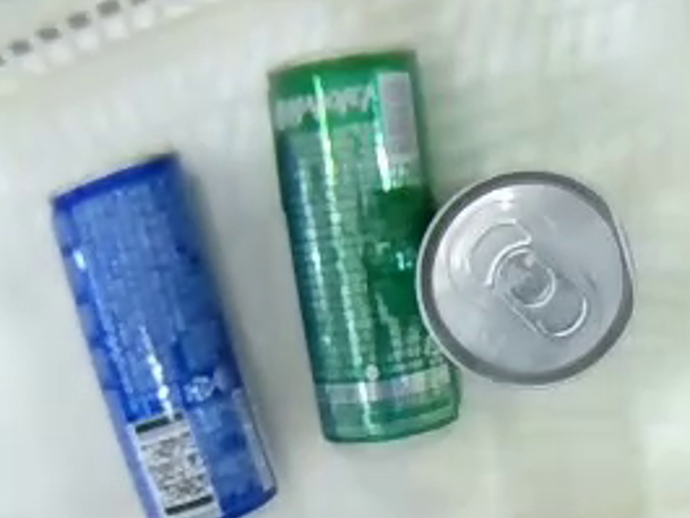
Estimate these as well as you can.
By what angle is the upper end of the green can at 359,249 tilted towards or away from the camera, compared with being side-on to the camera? 2 degrees towards
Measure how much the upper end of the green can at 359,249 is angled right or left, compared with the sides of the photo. 7 degrees left
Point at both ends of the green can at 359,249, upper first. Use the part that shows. 338,57 and 386,440
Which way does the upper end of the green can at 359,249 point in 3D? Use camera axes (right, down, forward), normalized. (-0.14, -0.99, -0.04)
